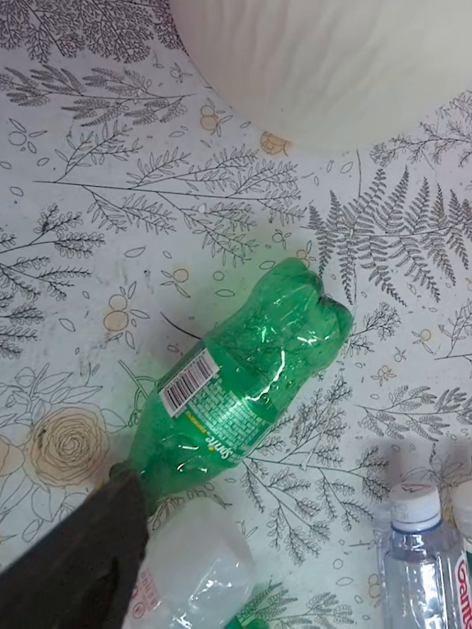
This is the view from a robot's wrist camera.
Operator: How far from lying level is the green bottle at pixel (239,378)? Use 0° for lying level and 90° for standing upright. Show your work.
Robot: Ends: upper (324,283); lower (134,494)
Axis, lower to upper (right, down, forward): x=0.69, y=-0.71, z=-0.10
Up: x=0.12, y=-0.02, z=-0.99
Result: 11°
